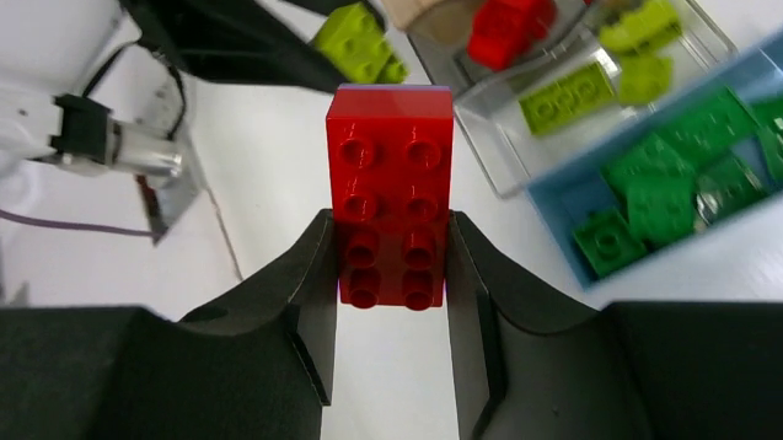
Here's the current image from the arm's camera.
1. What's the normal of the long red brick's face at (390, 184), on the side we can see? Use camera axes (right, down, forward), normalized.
(-0.05, 0.54, -0.84)
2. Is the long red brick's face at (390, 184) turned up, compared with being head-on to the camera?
No.
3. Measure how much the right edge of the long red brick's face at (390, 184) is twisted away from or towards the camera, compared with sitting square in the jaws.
3 degrees towards.
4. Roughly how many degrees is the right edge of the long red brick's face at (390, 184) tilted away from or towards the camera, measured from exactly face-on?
4 degrees towards.
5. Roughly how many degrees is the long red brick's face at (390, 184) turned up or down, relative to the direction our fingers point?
24 degrees up.
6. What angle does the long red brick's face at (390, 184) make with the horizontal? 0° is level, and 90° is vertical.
46 degrees.
